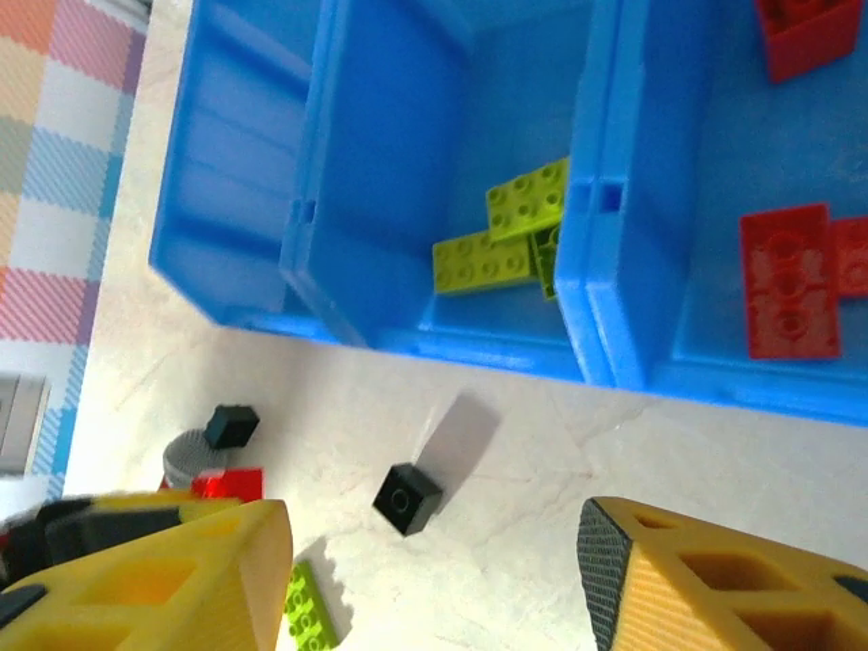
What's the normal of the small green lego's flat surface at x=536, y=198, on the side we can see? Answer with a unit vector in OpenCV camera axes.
(-0.59, -0.15, -0.79)
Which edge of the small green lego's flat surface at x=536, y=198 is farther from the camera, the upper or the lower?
The upper edge.
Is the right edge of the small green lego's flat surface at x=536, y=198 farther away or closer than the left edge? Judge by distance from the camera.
Closer.
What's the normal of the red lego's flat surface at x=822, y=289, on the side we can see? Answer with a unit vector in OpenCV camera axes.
(-0.54, -0.08, -0.84)
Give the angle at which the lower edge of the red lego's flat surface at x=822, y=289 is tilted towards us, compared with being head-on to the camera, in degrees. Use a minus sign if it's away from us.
8
